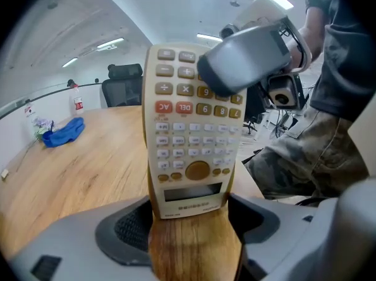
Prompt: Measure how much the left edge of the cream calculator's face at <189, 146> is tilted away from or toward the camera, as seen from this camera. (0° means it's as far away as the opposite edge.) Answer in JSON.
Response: {"direction": "toward", "degrees": 14}

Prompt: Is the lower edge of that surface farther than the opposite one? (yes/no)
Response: Yes

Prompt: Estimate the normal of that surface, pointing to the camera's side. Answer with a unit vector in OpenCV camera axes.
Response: [0.20, 0.24, -0.95]

